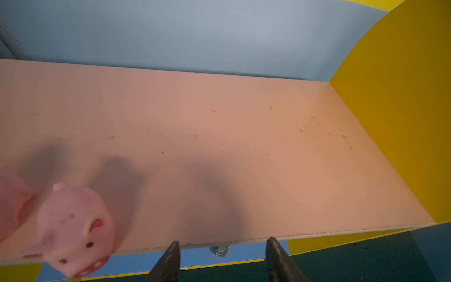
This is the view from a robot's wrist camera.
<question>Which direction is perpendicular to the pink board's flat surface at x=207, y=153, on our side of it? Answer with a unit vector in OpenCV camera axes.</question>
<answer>x=0.14, y=-0.62, z=-0.77</answer>
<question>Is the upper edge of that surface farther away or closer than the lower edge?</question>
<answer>Farther away.</answer>
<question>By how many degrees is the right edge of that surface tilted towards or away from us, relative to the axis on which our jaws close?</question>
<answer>7° away from us.</answer>
